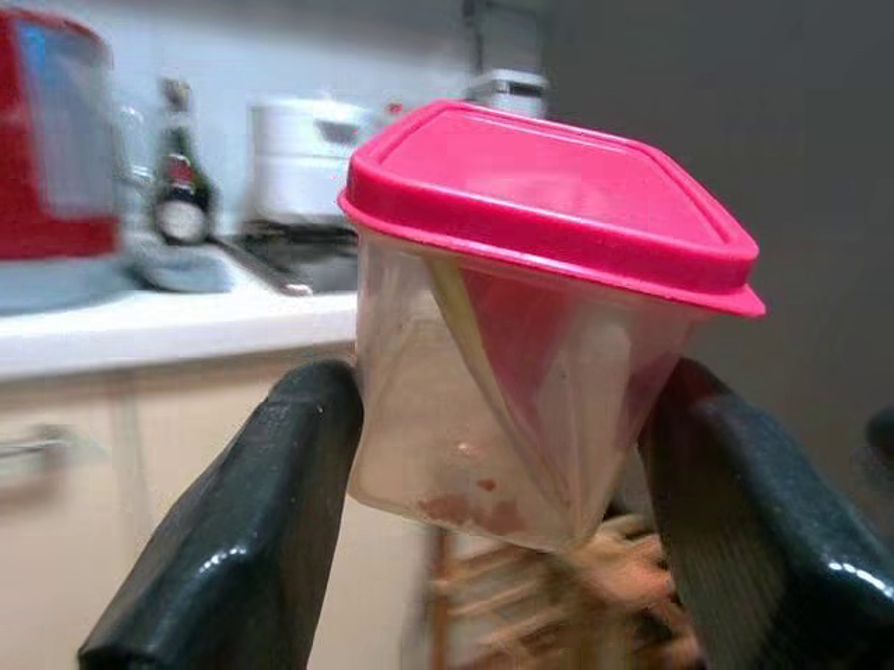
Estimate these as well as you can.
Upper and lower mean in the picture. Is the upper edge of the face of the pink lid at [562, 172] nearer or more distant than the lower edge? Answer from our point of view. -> more distant
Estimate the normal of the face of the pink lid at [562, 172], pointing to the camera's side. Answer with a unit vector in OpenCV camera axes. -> (0.17, -0.86, -0.49)
